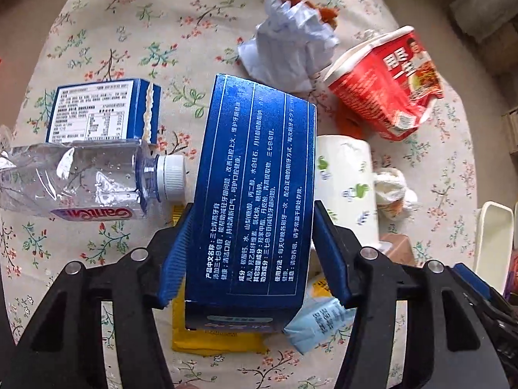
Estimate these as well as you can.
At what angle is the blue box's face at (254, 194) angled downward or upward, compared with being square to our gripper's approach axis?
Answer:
Up by 29°
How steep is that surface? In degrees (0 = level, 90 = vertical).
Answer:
2°
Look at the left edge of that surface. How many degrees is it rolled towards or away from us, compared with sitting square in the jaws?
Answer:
Towards by 12°
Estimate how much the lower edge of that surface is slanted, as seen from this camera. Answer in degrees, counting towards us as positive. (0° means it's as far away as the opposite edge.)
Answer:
3
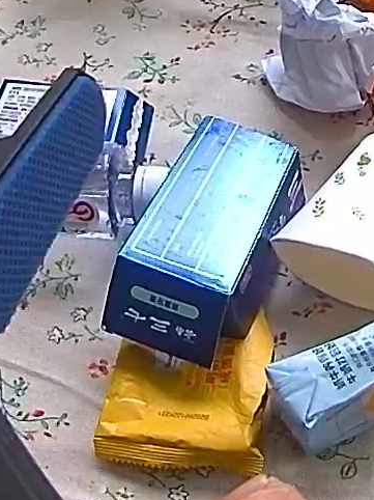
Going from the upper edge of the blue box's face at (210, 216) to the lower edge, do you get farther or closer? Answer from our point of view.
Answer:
Closer
